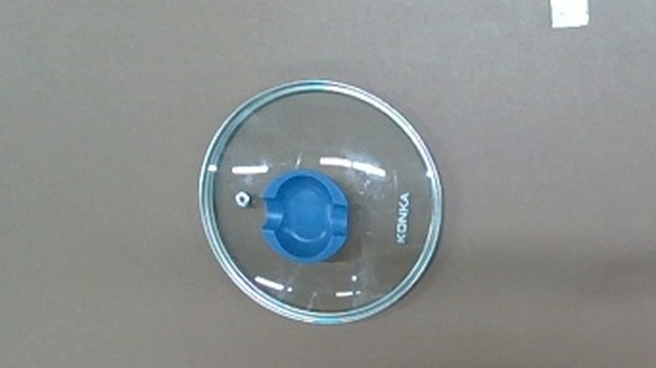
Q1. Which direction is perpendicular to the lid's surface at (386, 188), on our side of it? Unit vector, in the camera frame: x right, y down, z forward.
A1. (-0.23, 0.08, -0.97)

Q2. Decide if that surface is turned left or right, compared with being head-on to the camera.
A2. Left.

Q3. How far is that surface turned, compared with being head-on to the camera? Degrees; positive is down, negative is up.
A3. 5

